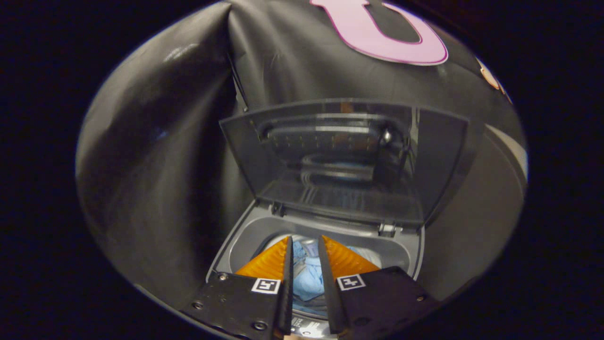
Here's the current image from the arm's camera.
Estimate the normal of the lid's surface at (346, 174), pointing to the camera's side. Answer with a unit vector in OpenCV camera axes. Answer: (-0.36, 0.57, -0.74)
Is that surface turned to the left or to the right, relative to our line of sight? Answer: left
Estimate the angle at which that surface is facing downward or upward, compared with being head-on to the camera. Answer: down by 37°
